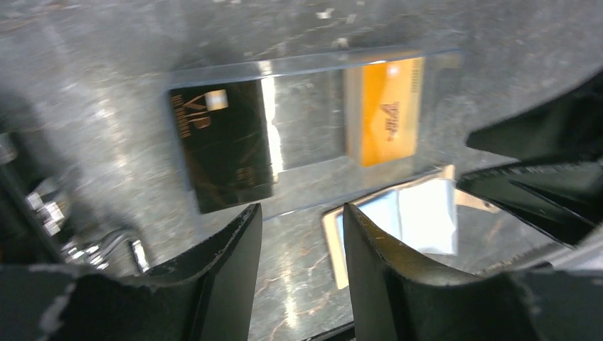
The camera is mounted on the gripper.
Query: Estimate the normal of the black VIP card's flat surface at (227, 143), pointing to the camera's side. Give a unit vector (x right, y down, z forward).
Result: [0.35, 0.41, -0.84]
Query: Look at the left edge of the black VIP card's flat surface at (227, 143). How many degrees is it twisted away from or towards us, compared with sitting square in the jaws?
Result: 21 degrees towards
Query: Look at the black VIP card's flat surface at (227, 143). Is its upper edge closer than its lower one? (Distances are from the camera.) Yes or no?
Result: yes
